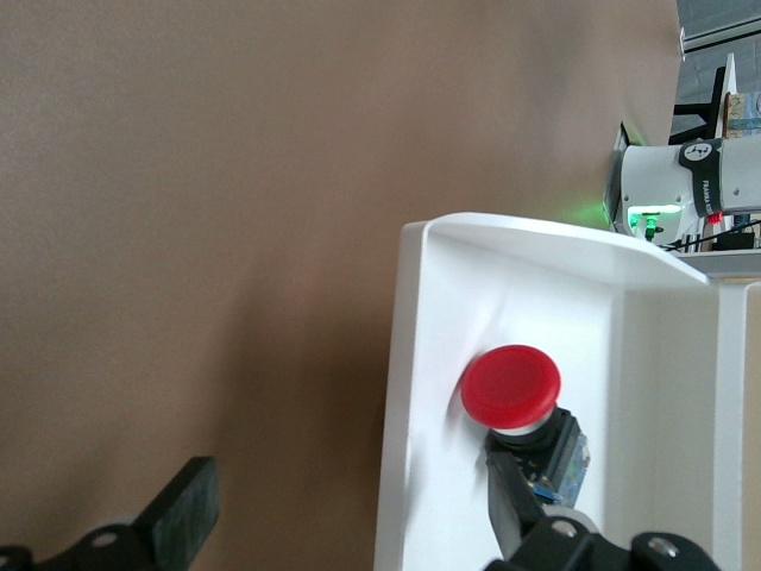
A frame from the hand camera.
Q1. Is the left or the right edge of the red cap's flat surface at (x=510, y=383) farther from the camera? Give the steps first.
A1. Normal (right, down, forward): x=-0.39, y=-0.59, z=-0.70
Result: left

